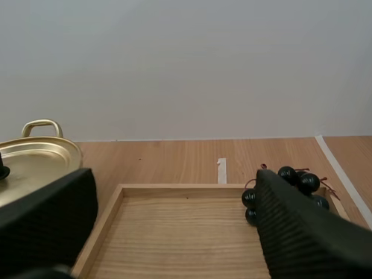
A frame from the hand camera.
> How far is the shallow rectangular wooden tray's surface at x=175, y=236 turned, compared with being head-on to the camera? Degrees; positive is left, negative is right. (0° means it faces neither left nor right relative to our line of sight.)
8
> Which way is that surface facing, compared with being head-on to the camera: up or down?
Up.
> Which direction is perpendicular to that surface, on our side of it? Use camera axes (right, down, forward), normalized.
x=-0.08, y=-0.86, z=-0.50
